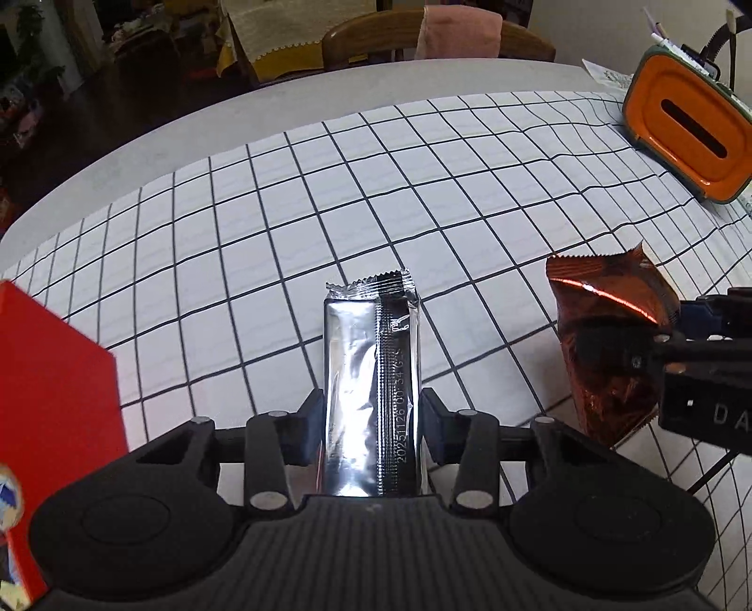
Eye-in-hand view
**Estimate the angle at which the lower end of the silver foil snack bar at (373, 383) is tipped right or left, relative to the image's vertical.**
Left by 2°

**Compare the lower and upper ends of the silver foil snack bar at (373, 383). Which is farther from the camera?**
The upper end

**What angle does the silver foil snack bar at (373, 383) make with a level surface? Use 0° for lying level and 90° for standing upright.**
1°

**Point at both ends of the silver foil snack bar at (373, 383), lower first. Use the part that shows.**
(369, 497) and (377, 268)

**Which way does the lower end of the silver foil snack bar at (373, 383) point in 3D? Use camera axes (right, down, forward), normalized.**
x=-0.03, y=0.88, z=-0.47

